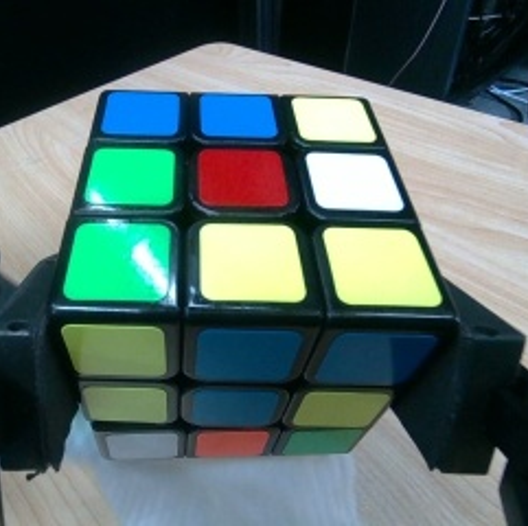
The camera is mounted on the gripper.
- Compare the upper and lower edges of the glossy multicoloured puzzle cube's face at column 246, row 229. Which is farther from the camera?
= upper
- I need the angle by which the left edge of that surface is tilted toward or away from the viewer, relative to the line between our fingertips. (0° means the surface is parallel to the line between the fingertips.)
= toward by 1°
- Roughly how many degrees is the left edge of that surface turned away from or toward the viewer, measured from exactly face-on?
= toward by 10°
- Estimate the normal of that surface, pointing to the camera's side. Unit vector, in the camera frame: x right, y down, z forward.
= (0.16, -0.64, -0.75)
